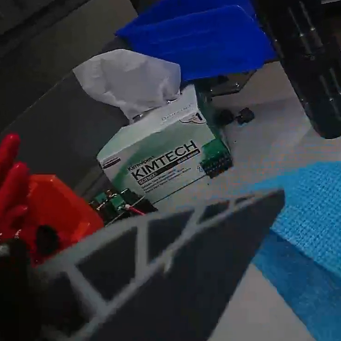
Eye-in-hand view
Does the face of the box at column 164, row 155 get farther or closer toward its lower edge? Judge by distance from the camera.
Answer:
Farther
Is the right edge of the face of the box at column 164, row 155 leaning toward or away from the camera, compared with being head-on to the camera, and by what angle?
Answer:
Away by 2 degrees
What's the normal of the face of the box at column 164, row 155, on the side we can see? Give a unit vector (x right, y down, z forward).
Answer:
(0.04, 0.49, -0.87)
